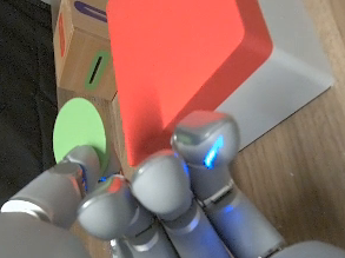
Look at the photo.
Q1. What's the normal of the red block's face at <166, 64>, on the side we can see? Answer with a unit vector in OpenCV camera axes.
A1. x=-0.78, y=-0.18, z=-0.60

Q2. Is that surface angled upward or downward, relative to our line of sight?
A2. Up.

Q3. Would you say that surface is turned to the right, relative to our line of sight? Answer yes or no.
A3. No.

